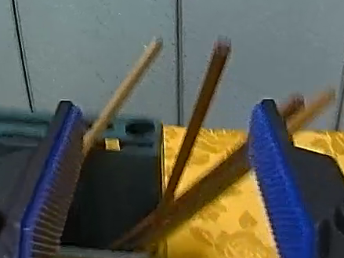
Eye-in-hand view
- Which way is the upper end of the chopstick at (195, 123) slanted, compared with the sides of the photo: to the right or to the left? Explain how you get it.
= Ends: upper (226, 38); lower (163, 207)
Result: Right
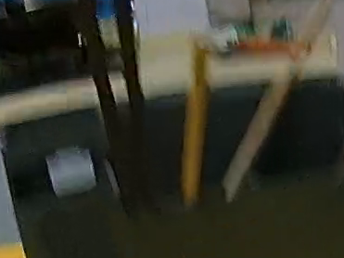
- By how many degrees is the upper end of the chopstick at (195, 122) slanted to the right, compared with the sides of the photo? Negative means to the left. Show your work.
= Ends: upper (203, 38); lower (188, 206)
Result: 5
